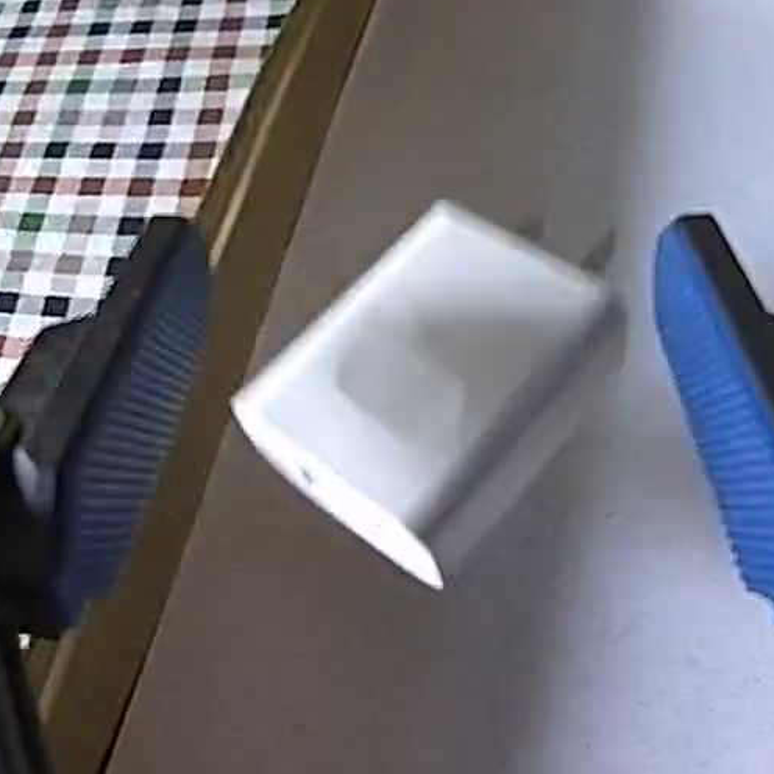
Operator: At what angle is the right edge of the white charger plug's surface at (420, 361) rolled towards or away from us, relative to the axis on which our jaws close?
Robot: Towards us by 2°.
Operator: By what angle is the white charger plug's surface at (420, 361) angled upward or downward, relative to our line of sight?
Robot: Upward by 22°.
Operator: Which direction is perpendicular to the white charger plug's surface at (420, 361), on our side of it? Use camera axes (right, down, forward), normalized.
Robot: [-0.05, -0.35, -0.94]
